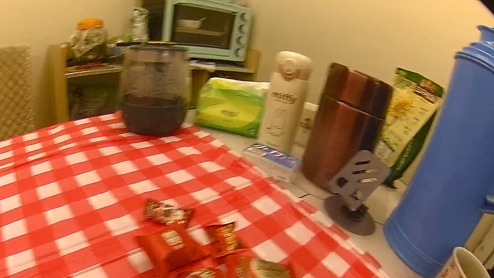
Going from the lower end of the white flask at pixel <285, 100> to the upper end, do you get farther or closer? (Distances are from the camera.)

closer

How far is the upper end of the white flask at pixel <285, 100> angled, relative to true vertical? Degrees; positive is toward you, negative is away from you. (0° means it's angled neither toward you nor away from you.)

1

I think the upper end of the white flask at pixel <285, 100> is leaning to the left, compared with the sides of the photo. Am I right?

no

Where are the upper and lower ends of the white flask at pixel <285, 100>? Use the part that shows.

<296, 52> and <272, 148>

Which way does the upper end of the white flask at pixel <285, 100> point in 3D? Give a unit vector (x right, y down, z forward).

x=0.21, y=-0.91, z=-0.37

